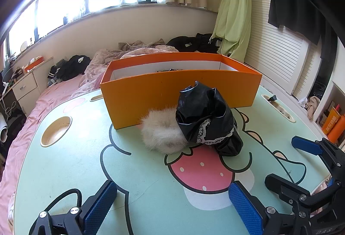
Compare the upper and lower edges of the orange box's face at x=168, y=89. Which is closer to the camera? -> Upper
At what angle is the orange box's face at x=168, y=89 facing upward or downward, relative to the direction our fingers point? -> Down by 37°
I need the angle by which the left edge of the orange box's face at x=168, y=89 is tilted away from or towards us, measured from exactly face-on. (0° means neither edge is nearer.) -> Towards by 18°
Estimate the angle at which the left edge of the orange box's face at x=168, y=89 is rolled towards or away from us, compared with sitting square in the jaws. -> Towards by 17°
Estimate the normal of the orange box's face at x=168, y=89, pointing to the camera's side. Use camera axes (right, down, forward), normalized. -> x=0.30, y=0.63, z=-0.72
